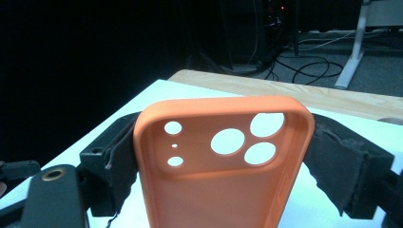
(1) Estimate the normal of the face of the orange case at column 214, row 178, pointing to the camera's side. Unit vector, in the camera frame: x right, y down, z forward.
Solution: [0.07, 0.40, -0.91]
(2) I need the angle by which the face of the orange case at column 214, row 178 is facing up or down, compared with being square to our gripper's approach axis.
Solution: 6° down
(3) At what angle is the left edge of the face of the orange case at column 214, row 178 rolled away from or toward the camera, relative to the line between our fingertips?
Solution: 4° toward the camera
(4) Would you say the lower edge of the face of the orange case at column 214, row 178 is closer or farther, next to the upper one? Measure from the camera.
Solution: farther
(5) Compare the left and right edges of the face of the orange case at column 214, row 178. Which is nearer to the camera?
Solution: the left edge
